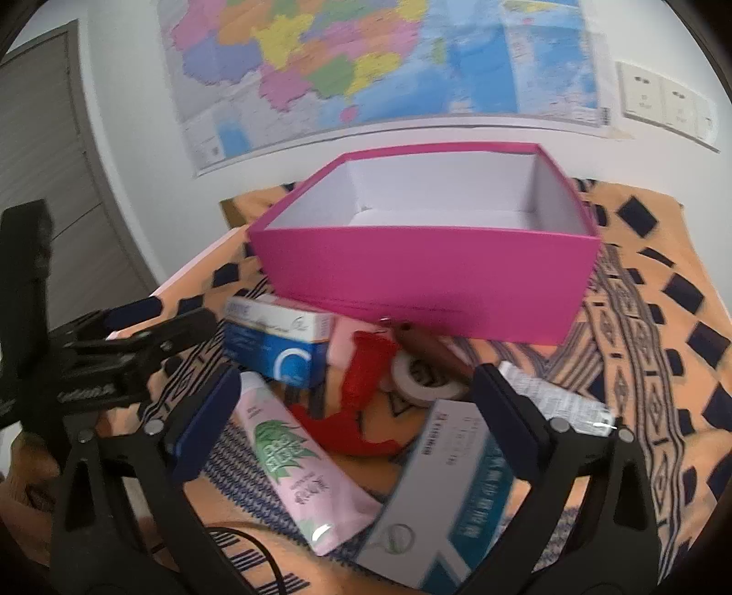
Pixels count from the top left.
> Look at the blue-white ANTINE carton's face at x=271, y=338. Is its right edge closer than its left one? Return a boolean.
True
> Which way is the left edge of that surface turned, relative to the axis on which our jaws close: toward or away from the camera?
Away
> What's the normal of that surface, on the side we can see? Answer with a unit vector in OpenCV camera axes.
x=-0.42, y=-0.06, z=-0.91
